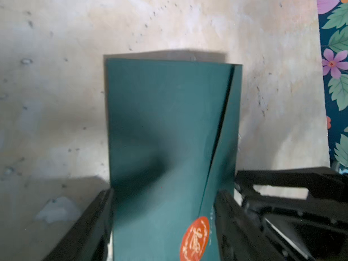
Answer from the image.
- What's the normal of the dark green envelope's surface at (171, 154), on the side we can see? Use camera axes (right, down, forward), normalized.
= [0.61, 0.14, -0.78]
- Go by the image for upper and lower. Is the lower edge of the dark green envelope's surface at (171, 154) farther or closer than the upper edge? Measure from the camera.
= Farther.
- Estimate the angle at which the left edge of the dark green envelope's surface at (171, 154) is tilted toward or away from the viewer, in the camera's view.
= 38° toward.
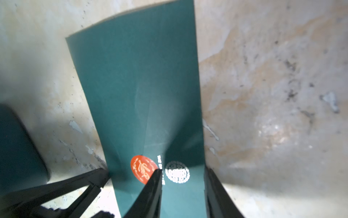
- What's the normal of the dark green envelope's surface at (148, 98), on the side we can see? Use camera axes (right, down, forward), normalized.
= [-0.35, 0.30, -0.89]
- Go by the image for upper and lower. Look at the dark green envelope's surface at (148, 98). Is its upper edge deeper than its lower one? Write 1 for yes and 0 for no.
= 0
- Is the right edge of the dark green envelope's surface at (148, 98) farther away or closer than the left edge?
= Closer.
